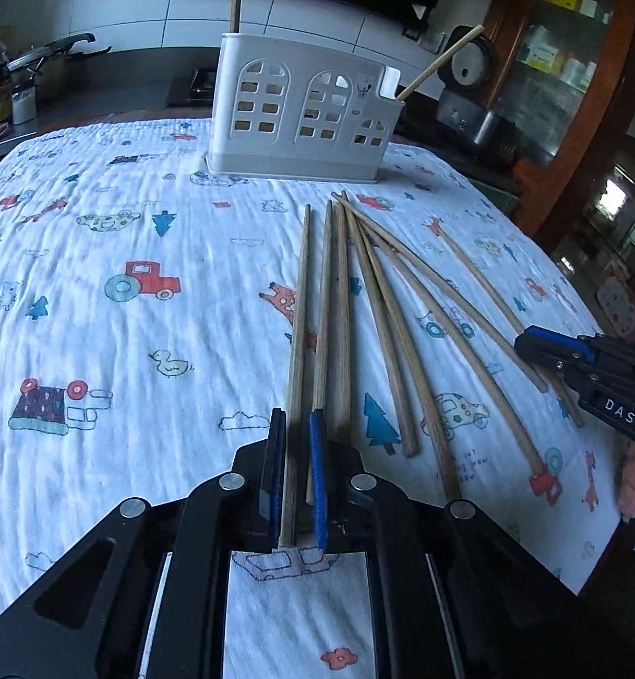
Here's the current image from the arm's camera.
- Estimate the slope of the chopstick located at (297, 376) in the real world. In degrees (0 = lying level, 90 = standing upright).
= 1°
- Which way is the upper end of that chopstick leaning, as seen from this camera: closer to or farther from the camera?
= farther
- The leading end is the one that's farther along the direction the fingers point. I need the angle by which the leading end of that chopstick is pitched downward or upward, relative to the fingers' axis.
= 36° up
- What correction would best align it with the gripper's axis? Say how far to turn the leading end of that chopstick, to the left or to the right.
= turn it 3° left
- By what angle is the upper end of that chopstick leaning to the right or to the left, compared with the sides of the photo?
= 3° right
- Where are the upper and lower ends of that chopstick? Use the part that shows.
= (306, 204) and (287, 546)
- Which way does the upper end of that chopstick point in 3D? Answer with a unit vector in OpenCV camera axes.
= x=0.01, y=-0.78, z=0.62
